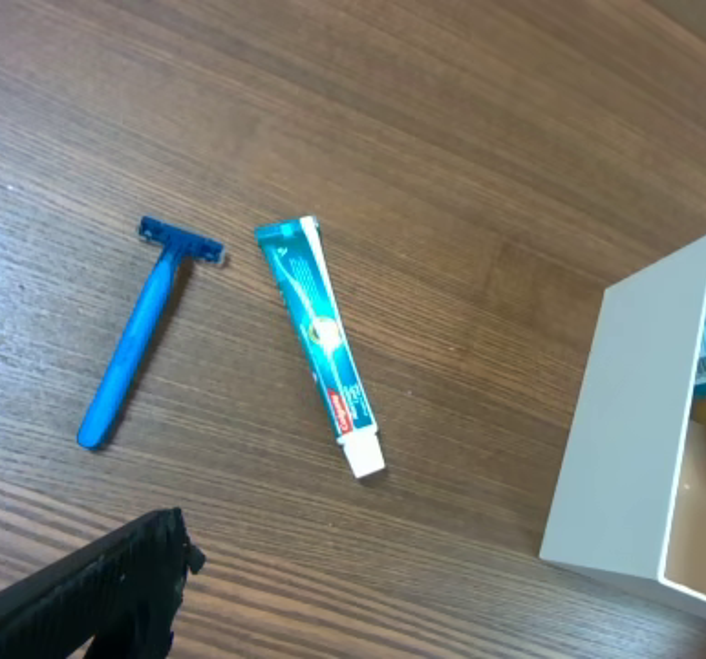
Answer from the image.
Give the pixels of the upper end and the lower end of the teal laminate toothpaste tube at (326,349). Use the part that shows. (280,221) and (371,474)
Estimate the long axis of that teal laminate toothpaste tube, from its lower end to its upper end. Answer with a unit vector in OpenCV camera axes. [-0.33, -0.91, 0.26]
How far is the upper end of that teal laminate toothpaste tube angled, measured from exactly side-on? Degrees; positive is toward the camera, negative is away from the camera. -15
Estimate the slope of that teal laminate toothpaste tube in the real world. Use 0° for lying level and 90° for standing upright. 5 degrees
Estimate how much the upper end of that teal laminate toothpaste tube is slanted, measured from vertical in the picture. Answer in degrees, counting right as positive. -20
